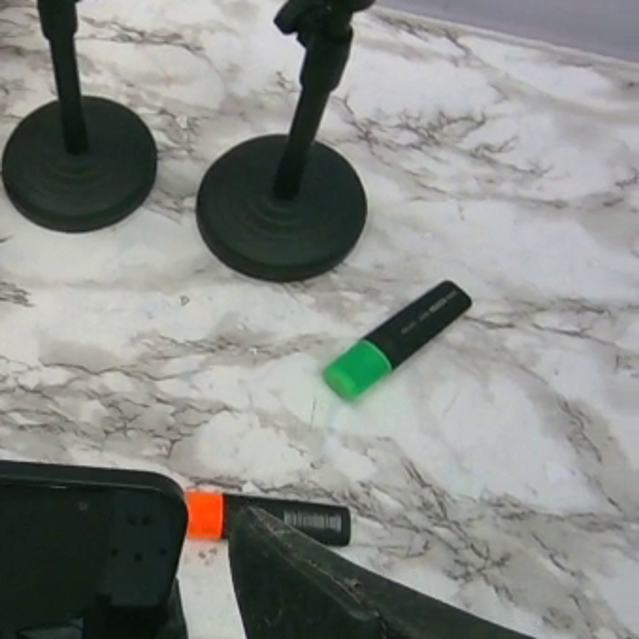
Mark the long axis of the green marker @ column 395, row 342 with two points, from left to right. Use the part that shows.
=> column 332, row 390 and column 462, row 290
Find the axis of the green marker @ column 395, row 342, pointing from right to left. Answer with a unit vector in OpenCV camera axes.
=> [-0.69, 0.53, -0.50]
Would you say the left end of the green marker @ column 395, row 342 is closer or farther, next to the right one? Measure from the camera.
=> Closer.
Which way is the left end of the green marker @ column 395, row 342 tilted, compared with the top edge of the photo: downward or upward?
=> Downward.
